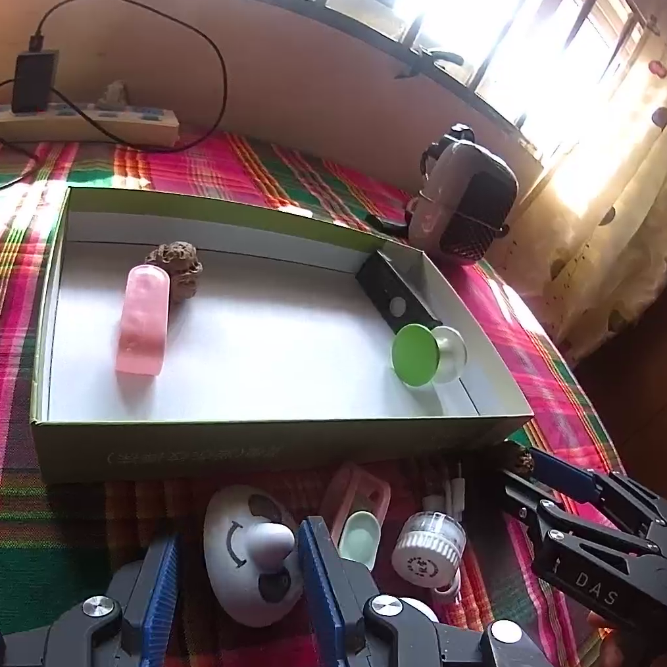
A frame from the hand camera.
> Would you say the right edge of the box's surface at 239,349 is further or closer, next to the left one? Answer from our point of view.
Further.
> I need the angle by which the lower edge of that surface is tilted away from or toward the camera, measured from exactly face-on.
Toward by 45°.
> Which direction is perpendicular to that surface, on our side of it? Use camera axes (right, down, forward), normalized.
(0.46, -0.69, -0.56)
